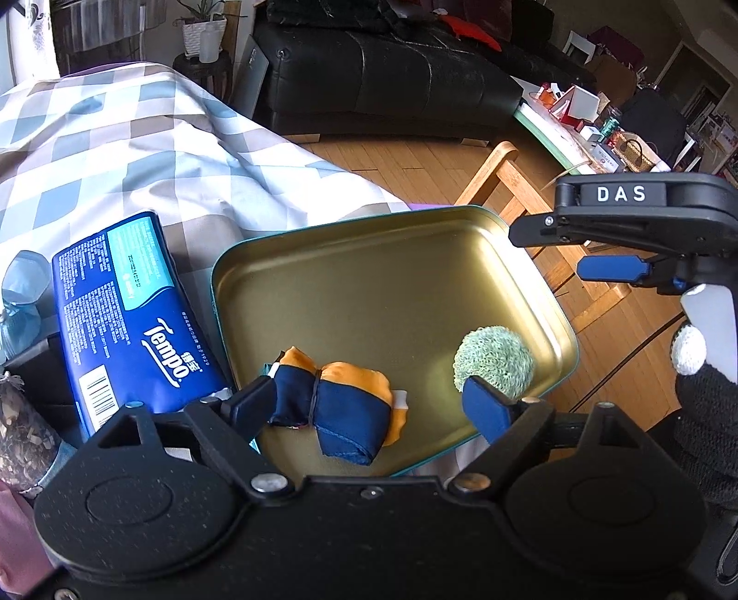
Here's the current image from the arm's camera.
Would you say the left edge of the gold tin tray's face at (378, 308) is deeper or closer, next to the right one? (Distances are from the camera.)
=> Closer
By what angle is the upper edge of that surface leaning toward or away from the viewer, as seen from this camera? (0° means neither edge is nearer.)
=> Away by 29 degrees
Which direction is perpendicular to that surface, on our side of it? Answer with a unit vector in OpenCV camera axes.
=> [0.26, -0.49, -0.83]
